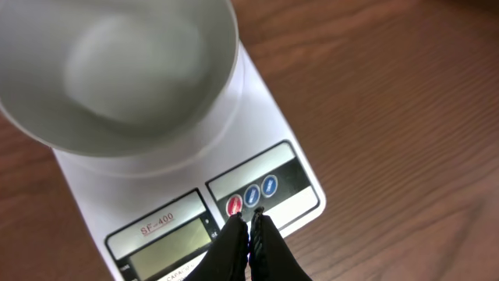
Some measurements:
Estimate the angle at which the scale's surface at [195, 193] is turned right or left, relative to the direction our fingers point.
10° right.
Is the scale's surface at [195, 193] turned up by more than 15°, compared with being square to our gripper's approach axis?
Yes.
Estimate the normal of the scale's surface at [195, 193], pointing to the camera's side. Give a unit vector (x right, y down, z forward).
[0.14, -0.10, -0.98]
